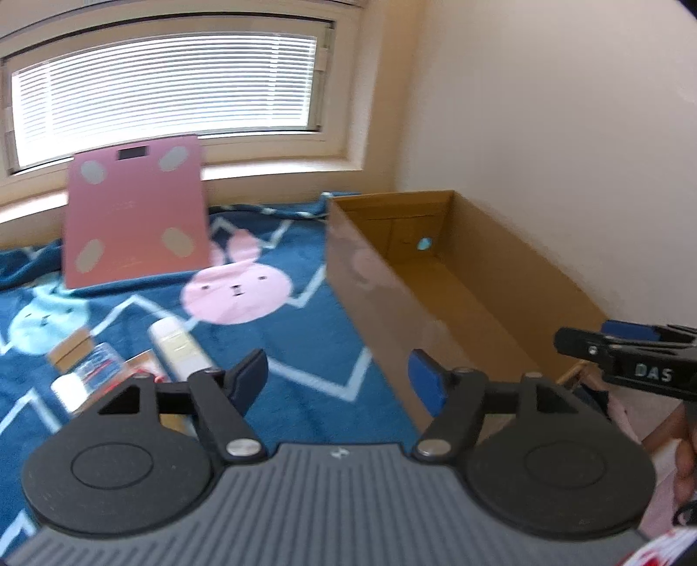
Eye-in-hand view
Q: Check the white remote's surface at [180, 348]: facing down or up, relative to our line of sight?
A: Up
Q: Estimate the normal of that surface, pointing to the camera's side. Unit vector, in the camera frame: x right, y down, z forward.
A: (0.13, -0.79, -0.60)
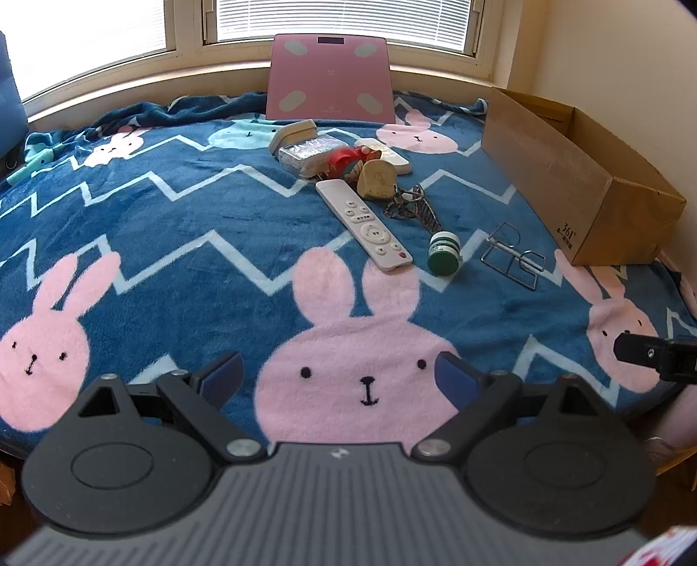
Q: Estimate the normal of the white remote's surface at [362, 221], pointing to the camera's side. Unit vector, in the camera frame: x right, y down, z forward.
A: (0.17, -0.63, -0.76)
